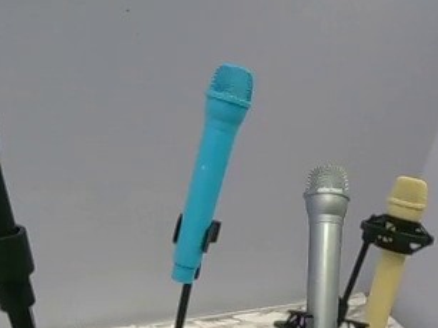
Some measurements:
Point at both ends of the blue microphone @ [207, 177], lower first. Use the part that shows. [179, 282] and [237, 66]
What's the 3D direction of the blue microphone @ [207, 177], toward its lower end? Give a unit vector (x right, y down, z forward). [-0.27, 0.96, 0.10]
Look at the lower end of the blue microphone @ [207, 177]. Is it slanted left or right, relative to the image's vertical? Left
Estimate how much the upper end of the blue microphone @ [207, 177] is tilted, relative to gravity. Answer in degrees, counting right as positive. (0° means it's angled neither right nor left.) 4
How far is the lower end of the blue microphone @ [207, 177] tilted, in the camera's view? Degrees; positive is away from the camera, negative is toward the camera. 8
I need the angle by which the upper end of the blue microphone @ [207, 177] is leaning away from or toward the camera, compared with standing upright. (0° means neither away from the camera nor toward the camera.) Away by 14°
